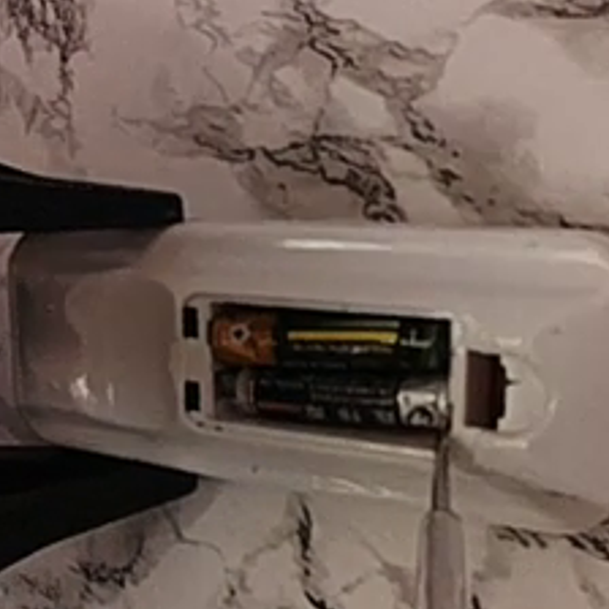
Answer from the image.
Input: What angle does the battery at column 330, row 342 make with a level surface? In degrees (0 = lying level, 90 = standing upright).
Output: 4 degrees
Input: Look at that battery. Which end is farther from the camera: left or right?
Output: The left end
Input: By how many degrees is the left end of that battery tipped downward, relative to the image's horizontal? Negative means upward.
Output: -4
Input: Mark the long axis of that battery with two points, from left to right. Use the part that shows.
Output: column 209, row 335 and column 450, row 349
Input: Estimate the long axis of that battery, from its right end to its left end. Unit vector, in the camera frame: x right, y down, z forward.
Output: (-0.88, -0.04, 0.47)
